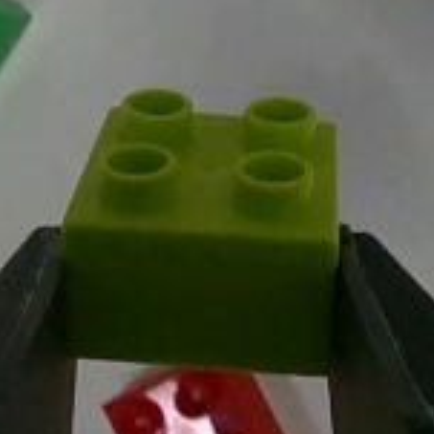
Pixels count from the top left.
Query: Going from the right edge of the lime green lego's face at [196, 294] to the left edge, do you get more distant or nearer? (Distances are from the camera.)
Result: More distant.
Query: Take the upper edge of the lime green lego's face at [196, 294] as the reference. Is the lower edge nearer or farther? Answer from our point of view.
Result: Farther.
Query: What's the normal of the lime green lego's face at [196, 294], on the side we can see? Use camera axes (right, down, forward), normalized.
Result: x=-0.10, y=0.56, z=-0.82
